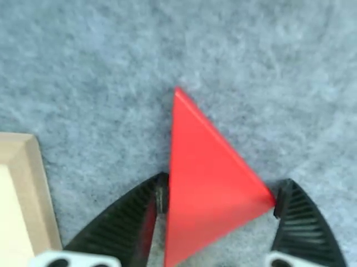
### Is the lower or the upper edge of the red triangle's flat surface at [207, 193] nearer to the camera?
The upper edge.

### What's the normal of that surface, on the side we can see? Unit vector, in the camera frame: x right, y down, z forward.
(-0.02, 0.41, -0.91)

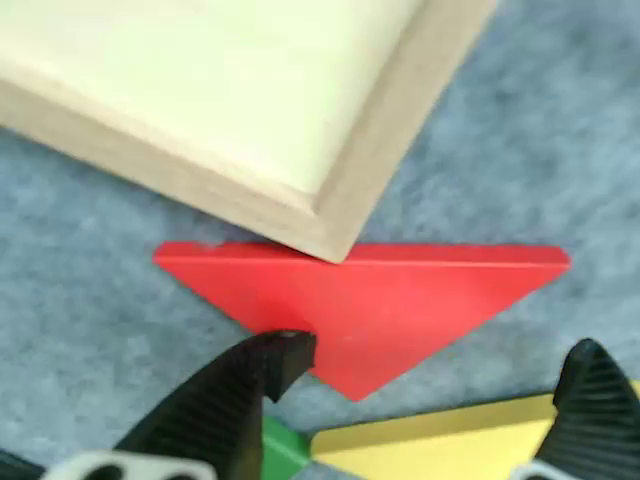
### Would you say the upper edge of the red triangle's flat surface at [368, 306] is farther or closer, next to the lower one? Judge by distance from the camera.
Closer.

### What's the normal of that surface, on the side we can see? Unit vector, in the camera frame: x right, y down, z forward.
(-0.09, 0.59, -0.80)

